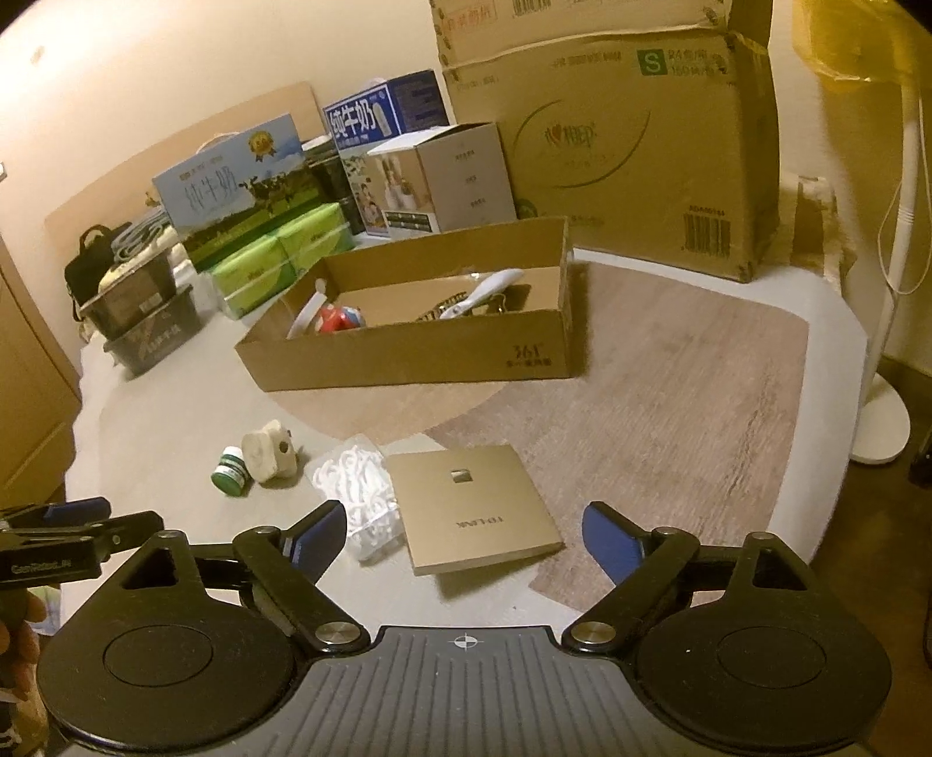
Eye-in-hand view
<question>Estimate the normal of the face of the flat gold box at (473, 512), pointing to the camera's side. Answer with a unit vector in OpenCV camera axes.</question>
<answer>(0.13, -0.85, -0.51)</answer>
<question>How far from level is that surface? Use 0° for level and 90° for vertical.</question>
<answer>23 degrees</answer>
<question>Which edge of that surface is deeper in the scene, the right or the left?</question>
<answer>The right edge</answer>
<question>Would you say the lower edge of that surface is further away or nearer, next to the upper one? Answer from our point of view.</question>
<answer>Nearer</answer>
